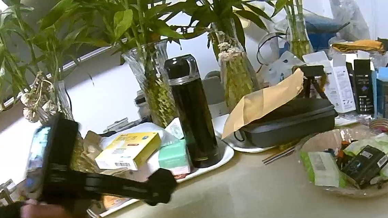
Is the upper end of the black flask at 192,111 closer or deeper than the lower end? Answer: closer
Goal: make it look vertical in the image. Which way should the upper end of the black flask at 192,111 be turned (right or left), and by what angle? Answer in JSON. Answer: {"turn": "right", "degrees": 16}
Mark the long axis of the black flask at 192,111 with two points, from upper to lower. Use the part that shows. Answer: 177,56 and 208,166
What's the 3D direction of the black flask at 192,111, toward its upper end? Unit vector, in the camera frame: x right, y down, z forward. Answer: [-0.25, -0.94, -0.23]
